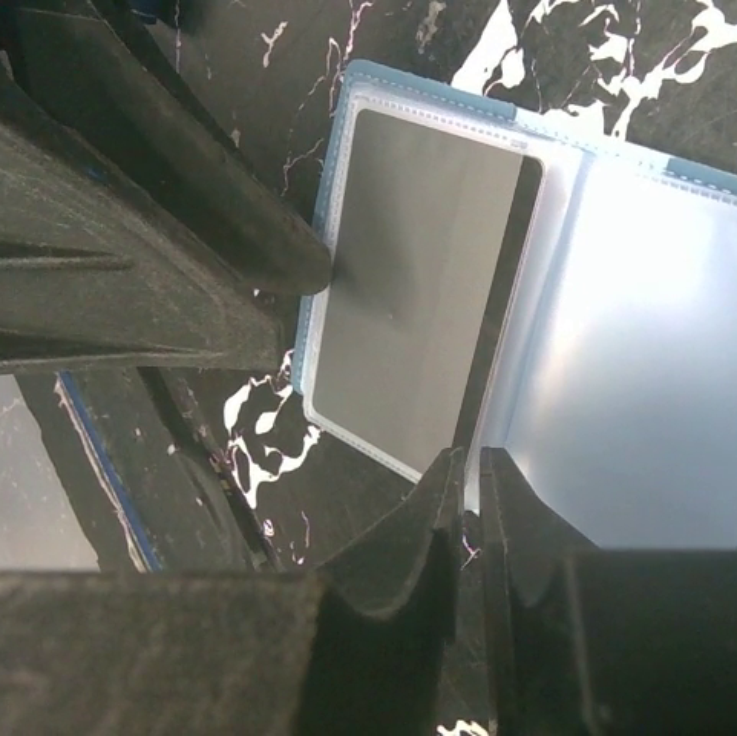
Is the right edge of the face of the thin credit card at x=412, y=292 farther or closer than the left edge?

closer

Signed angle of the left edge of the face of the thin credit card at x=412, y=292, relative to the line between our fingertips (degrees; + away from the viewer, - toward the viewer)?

31

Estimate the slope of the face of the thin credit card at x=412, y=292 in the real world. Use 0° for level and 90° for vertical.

7 degrees

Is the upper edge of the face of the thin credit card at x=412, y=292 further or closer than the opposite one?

closer

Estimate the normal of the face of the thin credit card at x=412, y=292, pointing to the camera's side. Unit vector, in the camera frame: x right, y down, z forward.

[-0.64, 0.23, -0.74]

